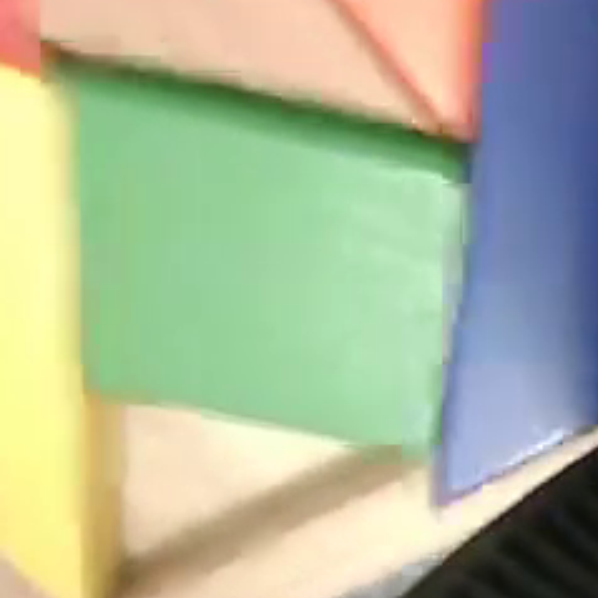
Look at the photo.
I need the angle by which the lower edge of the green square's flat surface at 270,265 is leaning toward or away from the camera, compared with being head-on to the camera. 33 degrees away from the camera
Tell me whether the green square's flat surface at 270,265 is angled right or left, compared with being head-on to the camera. left
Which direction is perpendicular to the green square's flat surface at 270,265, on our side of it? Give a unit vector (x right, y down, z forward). x=-0.36, y=0.52, z=-0.77
